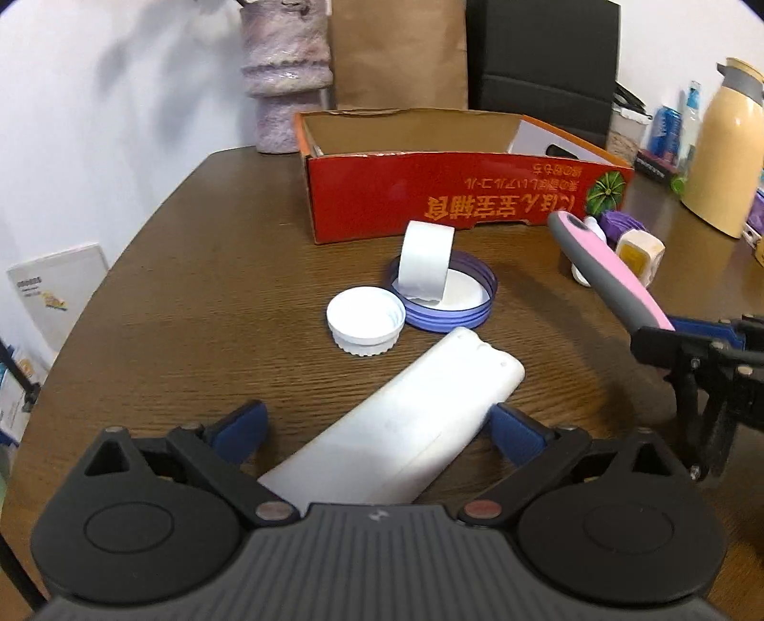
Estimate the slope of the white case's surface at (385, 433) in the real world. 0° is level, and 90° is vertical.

5 degrees

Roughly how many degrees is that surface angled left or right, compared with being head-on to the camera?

right by 7 degrees

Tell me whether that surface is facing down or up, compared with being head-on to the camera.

up

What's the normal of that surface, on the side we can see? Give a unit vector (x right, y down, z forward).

[0.09, -0.78, -0.62]

